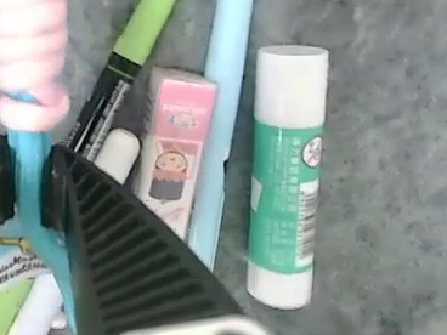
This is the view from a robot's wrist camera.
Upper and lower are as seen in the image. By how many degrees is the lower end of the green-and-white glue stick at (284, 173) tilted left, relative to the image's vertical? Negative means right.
3
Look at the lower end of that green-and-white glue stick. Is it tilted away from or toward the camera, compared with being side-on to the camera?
away
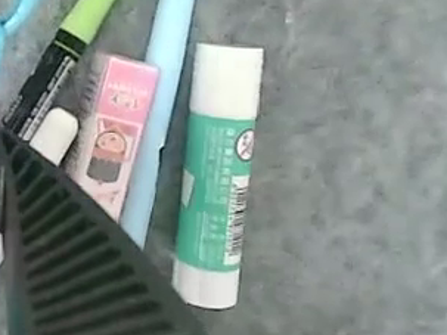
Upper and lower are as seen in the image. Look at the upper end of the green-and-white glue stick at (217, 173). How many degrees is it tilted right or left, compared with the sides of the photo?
right by 6°
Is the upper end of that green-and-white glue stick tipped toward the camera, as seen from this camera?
yes
